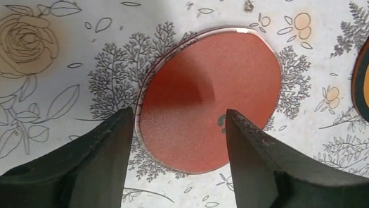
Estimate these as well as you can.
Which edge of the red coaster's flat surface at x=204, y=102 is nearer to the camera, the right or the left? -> the left edge
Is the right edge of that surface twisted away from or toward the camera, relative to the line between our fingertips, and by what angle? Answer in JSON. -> {"direction": "away", "degrees": 19}
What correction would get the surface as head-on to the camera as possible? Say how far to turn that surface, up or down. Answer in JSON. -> {"turn": "up", "degrees": 26}
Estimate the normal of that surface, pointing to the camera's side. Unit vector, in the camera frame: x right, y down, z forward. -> (0.33, 0.41, -0.85)
